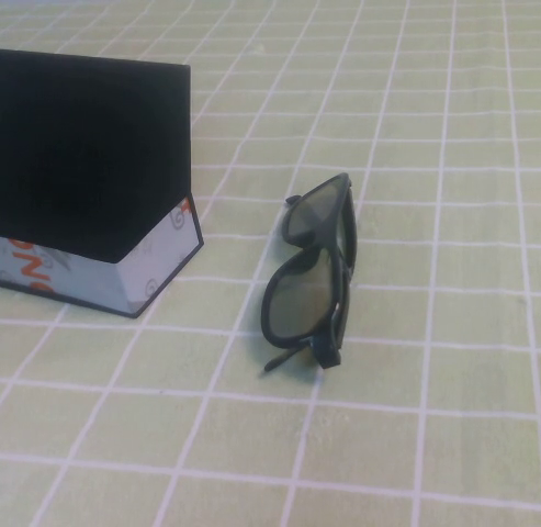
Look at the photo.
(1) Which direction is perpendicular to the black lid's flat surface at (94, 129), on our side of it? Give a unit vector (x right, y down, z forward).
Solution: (-0.41, 0.16, -0.90)
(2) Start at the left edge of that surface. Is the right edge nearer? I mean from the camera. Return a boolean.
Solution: true
